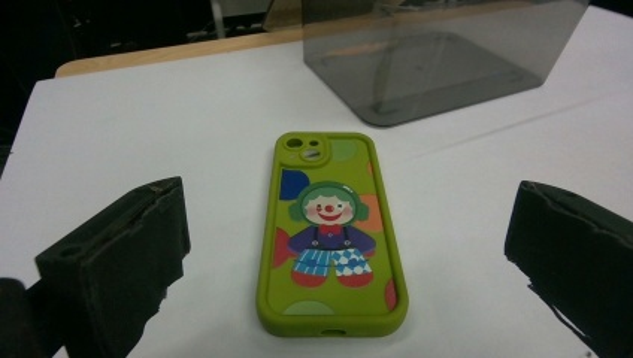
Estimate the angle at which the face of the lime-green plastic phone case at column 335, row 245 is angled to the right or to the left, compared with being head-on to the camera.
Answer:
to the right by 4 deg
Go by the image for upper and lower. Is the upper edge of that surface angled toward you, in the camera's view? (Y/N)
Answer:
N
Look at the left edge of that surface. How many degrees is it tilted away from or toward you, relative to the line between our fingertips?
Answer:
toward me by 1 deg
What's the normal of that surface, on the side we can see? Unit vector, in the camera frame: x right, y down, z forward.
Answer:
[0.02, -0.72, -0.70]
